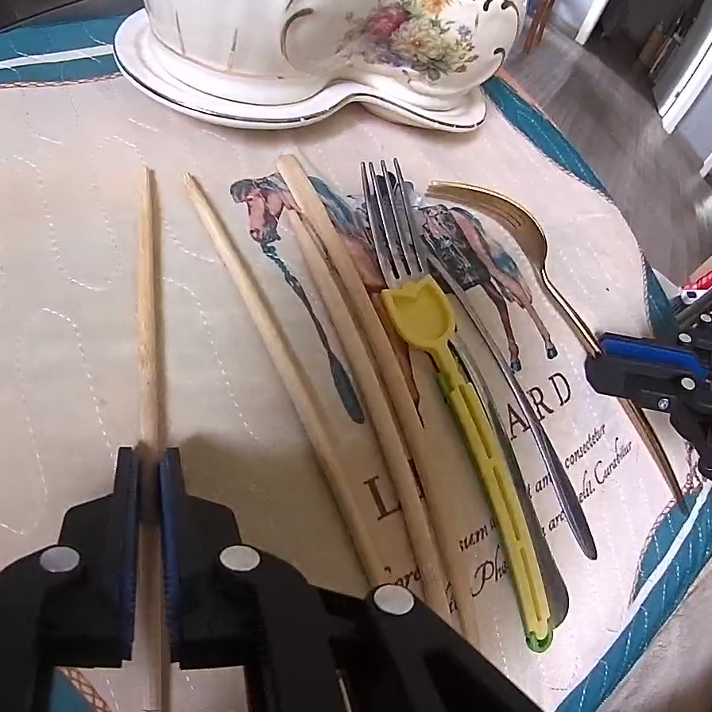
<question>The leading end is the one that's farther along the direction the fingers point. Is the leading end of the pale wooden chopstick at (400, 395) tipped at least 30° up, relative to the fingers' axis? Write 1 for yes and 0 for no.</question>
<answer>1</answer>
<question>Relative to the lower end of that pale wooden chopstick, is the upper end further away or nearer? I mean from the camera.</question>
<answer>further away</answer>
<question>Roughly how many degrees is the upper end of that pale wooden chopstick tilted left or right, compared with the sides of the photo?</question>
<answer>21° left</answer>
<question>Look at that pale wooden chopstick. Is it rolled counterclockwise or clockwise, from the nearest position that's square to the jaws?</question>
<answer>counterclockwise</answer>
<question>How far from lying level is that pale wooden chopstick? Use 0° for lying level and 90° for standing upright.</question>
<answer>1°</answer>
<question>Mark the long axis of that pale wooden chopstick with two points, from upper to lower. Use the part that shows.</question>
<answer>(282, 155) and (474, 648)</answer>
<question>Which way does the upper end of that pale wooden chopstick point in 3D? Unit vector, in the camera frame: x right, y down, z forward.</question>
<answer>(-0.39, -0.90, 0.22)</answer>
